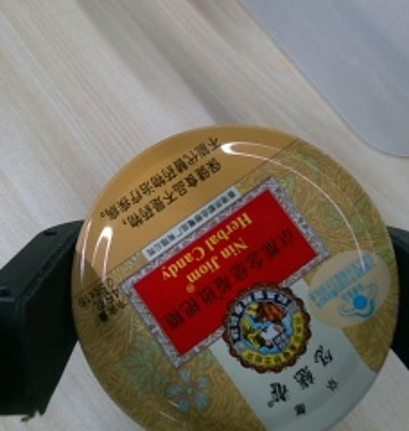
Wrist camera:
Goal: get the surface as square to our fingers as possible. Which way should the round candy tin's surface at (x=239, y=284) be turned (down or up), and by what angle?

turn it down by 26 degrees

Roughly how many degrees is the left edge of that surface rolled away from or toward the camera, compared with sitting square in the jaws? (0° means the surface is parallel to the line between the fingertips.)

away from the camera by 1 degree

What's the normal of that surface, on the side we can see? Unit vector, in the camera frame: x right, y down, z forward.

x=0.04, y=-0.14, z=-0.99

